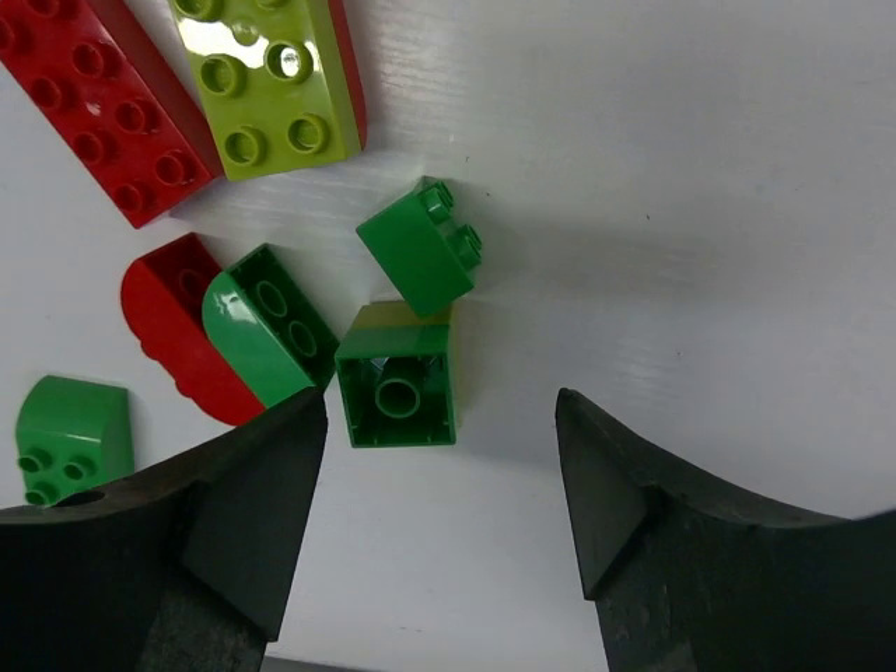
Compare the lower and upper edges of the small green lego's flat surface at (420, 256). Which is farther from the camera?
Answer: the lower edge
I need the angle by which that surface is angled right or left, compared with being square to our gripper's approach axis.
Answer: left by 2°
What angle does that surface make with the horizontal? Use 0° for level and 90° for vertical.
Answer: 2°
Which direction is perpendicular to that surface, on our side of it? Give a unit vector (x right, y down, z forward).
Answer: [-0.06, 0.38, -0.92]
